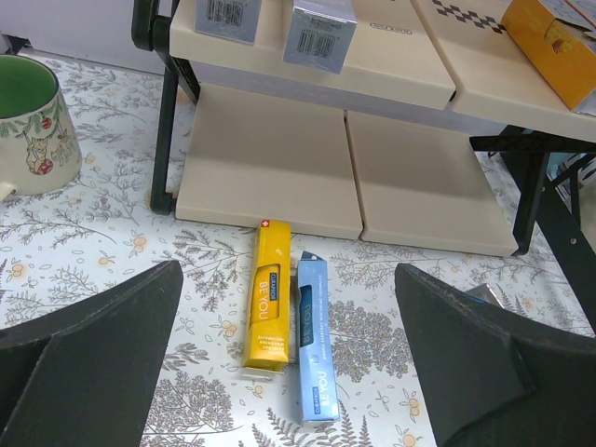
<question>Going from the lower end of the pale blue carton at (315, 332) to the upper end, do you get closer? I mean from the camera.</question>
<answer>nope</answer>
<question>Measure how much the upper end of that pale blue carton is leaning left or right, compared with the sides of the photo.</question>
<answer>3° left</answer>
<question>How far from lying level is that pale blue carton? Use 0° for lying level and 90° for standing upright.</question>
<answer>1°</answer>
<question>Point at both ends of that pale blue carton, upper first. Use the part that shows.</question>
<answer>(310, 251) and (320, 422)</answer>
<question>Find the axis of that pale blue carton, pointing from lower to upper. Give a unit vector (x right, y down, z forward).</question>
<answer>x=-0.03, y=-0.81, z=0.59</answer>
